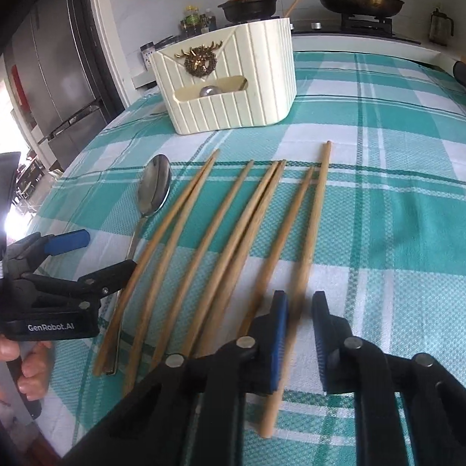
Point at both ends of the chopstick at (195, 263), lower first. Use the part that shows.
(152, 371) and (251, 160)
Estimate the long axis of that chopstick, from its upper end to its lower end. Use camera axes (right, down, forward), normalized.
(-0.38, 0.80, -0.47)
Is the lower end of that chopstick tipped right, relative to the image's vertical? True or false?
False
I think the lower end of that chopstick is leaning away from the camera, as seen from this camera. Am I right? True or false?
False
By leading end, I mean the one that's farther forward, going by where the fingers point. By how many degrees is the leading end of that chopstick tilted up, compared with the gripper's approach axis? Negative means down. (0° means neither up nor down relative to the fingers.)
41
